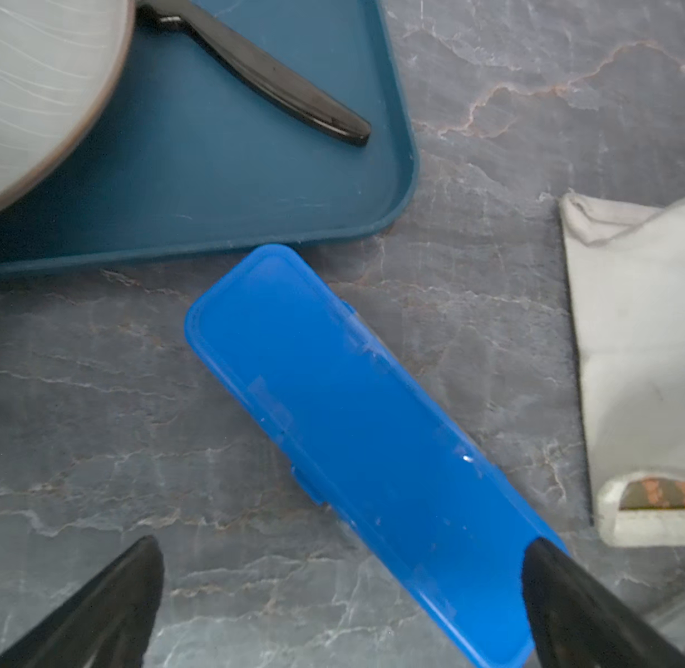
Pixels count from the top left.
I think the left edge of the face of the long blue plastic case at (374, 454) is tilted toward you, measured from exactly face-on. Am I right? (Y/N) Y
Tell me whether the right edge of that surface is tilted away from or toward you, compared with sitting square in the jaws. away
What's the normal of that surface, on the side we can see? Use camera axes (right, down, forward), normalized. [0.17, -0.23, -0.96]
